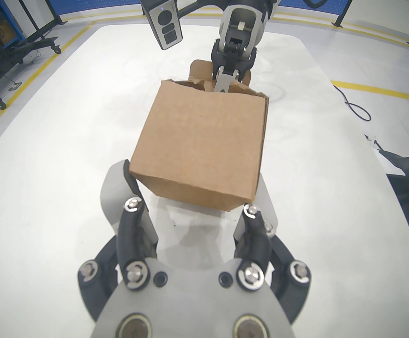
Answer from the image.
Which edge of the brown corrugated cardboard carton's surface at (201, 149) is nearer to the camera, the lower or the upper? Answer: The lower edge
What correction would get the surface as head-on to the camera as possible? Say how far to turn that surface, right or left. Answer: Turn it left by 2 degrees
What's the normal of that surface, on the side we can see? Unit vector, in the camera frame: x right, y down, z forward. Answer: [0.05, -0.43, -0.90]
